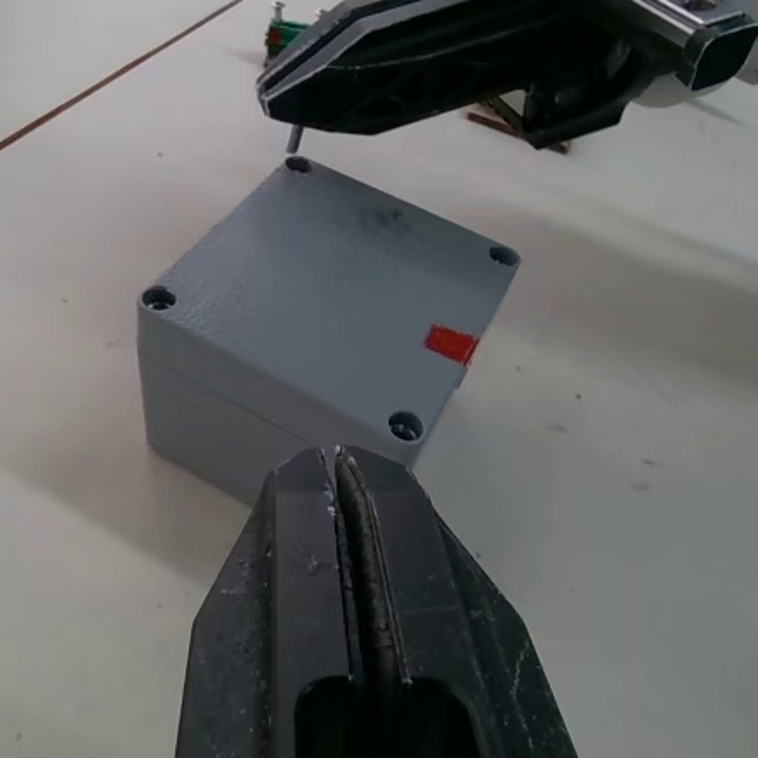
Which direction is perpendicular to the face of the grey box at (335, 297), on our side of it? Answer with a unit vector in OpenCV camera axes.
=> (0.24, -0.63, -0.74)
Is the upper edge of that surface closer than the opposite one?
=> no
